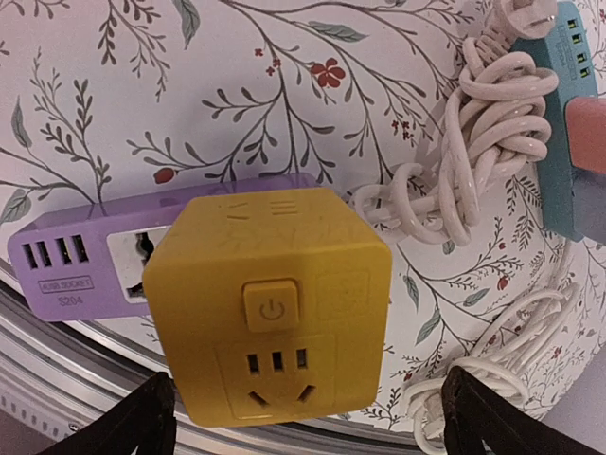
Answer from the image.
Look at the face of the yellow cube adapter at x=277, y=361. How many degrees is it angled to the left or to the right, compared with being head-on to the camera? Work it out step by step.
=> Normal (right, down, forward): x=0.15, y=0.32, z=-0.93
Result: Right by 7°
